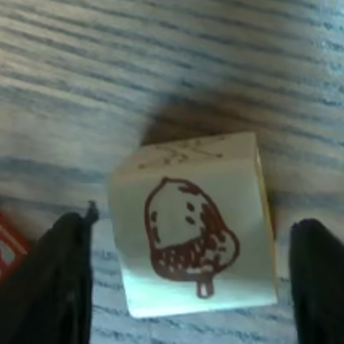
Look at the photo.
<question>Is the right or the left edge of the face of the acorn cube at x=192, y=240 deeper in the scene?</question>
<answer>The left edge</answer>
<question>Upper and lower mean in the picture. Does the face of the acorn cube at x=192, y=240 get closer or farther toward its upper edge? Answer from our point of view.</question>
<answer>Closer</answer>
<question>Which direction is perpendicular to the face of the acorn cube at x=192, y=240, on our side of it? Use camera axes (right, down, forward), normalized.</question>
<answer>x=-0.17, y=0.25, z=-0.95</answer>
